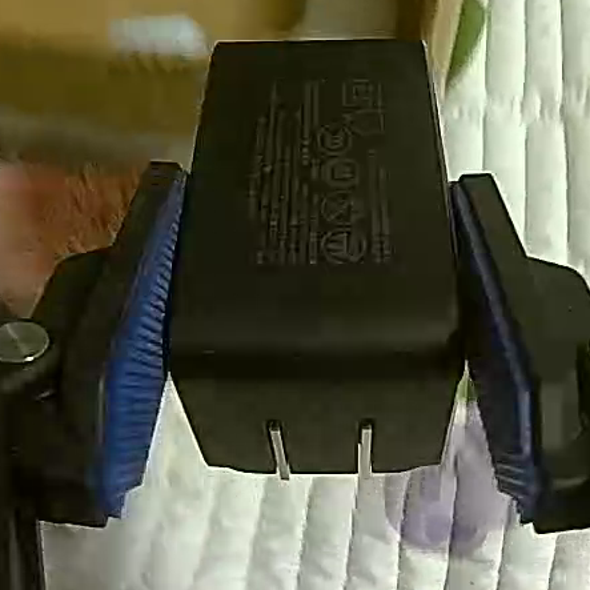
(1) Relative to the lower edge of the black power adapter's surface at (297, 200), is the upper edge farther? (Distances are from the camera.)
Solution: Yes
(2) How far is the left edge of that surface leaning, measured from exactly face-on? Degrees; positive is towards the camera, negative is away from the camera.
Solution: -1
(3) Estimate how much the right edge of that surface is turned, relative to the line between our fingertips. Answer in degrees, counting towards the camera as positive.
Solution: 0
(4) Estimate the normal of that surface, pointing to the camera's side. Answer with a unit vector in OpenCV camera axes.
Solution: [-0.01, -0.50, -0.87]
